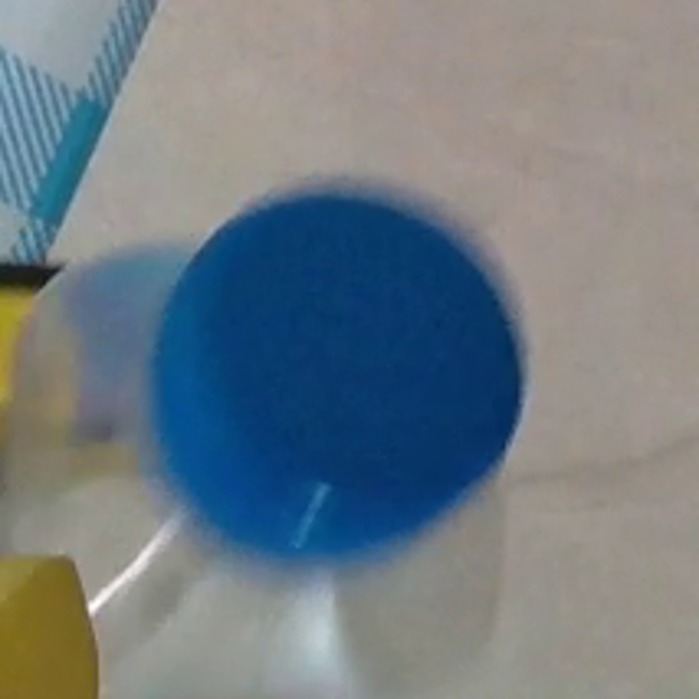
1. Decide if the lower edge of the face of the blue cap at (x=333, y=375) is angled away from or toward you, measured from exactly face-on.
Toward.
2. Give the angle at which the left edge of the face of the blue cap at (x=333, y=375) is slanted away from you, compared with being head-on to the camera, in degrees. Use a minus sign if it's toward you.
-7
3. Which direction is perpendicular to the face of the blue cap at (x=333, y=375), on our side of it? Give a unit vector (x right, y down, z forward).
[0.13, -0.33, -0.94]
